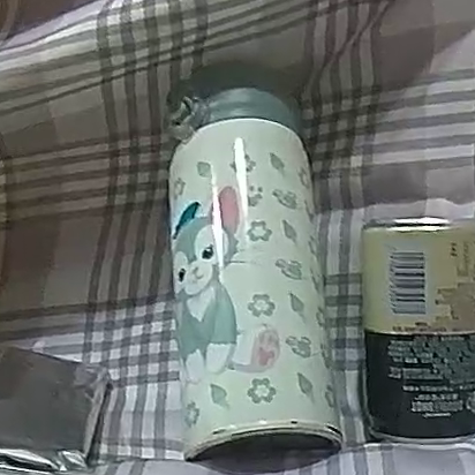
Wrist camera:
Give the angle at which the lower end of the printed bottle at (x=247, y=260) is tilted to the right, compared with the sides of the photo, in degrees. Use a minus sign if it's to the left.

5

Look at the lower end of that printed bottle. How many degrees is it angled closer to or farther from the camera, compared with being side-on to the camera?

31 degrees closer to the camera

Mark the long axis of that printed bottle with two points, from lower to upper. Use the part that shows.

(x=268, y=460) and (x=231, y=63)

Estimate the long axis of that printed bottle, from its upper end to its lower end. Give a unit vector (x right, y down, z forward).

[0.09, 0.86, -0.51]

